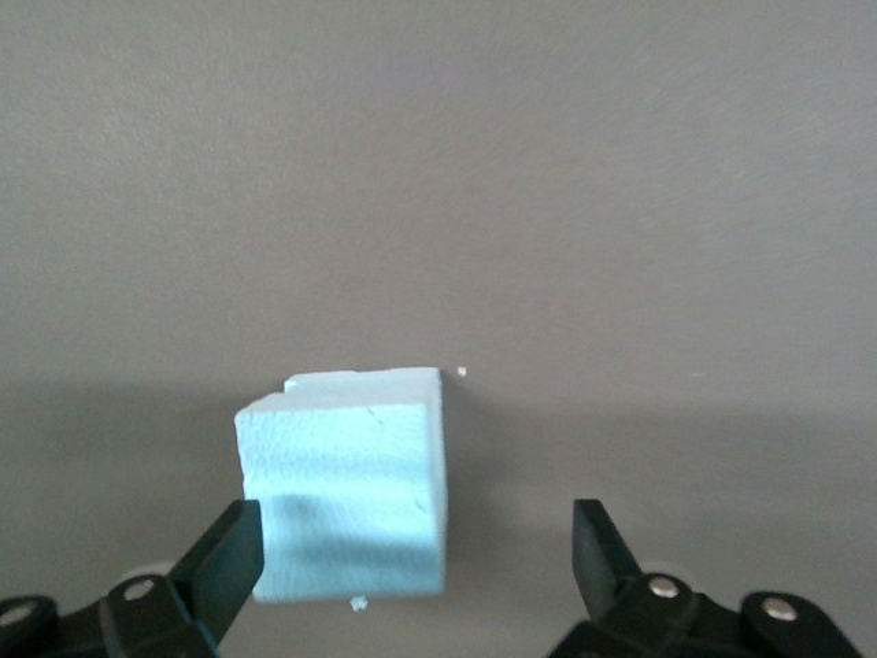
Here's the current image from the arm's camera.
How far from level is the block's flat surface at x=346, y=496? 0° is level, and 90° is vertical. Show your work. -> Normal (right, down, forward): [-0.02, 0.07, -1.00]
Up: [0.01, 0.09, -1.00]
Result: 2 deg
